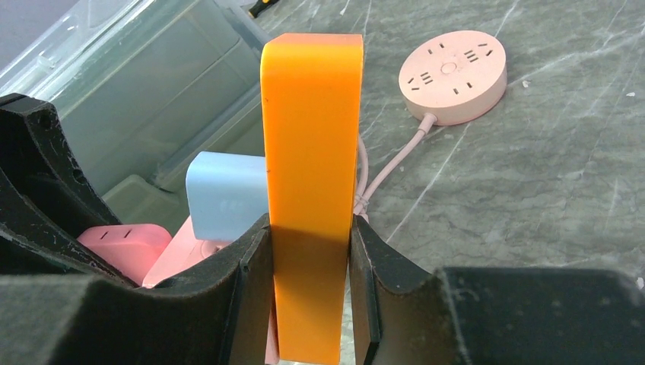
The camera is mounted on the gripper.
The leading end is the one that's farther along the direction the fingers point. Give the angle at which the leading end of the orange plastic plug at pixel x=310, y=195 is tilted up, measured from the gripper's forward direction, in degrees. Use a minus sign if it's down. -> 69
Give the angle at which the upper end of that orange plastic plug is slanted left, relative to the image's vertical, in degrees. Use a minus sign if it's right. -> 1
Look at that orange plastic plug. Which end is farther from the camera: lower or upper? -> lower
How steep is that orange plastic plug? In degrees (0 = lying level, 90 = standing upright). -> 51°
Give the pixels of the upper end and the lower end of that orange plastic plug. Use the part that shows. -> x=308, y=34 and x=312, y=364
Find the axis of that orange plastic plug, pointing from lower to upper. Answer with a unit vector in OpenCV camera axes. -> (0.01, -0.87, -0.49)
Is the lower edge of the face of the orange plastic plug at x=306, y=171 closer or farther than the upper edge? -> farther
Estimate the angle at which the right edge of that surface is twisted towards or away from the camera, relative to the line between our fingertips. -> towards by 2°
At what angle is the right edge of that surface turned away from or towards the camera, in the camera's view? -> towards by 6°
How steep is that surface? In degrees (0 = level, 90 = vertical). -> 63°
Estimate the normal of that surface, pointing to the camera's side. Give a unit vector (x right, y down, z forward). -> (-0.06, 0.50, -0.87)
